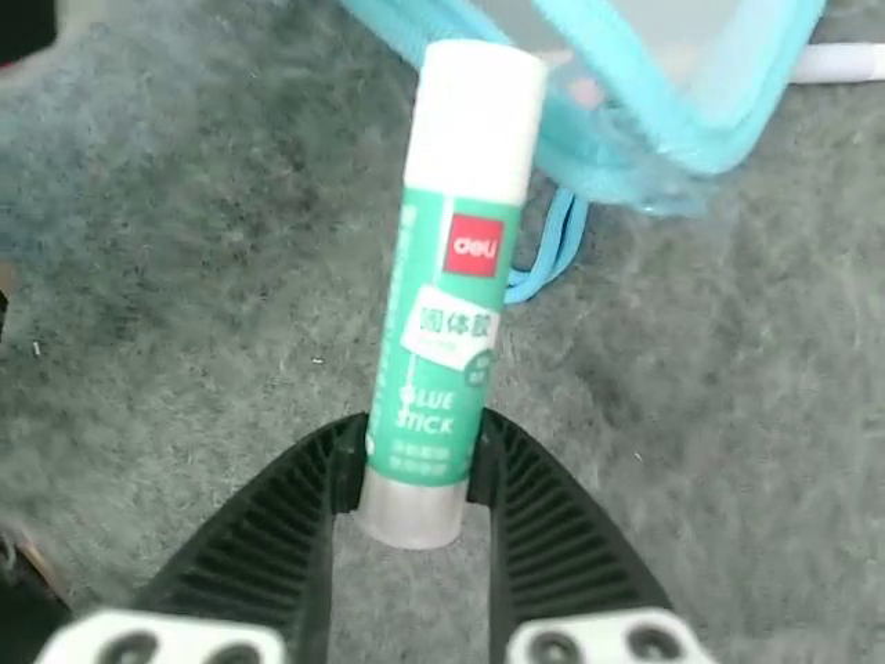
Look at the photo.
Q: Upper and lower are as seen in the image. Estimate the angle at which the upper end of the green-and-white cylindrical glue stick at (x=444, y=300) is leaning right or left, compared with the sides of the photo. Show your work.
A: Ends: upper (x=487, y=42); lower (x=402, y=547)
Result: 10 degrees right.
